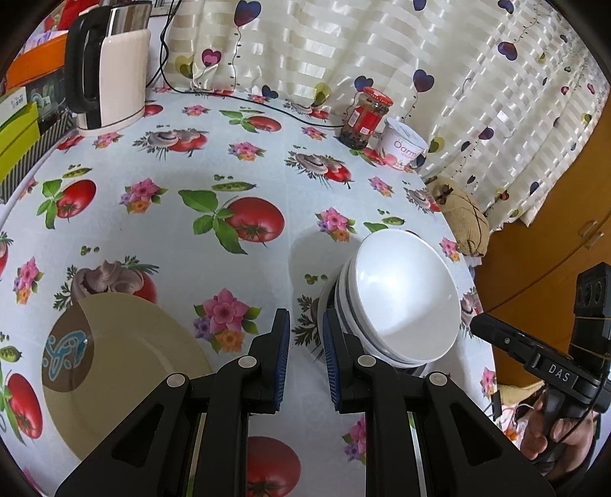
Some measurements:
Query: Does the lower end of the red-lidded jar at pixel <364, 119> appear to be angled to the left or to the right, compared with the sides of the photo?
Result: To the left
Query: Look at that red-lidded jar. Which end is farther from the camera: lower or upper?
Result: The lower end
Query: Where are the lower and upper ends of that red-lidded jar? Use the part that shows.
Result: <347, 146> and <381, 92>
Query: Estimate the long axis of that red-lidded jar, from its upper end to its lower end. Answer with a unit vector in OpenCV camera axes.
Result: x=-0.37, y=0.53, z=0.77
